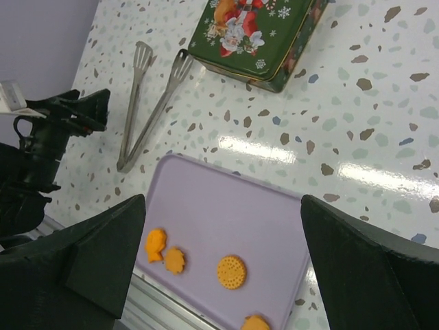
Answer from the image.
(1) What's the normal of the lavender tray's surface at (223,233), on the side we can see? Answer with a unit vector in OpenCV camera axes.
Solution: [-0.49, -0.18, -0.85]
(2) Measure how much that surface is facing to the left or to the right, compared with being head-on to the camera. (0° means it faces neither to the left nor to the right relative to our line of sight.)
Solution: left by 28 deg
